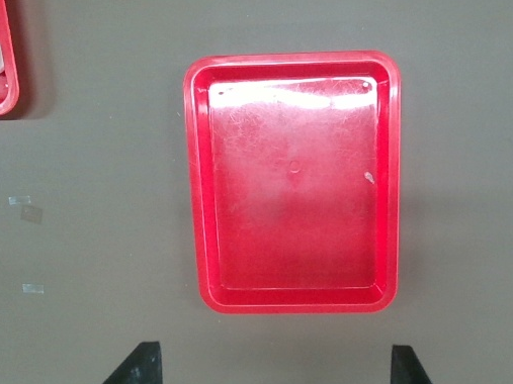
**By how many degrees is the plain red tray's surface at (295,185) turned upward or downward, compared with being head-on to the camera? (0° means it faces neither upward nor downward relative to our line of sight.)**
7 deg down

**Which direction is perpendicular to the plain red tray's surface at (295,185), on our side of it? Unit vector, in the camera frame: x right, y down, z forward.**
(-0.17, 0.14, -0.98)

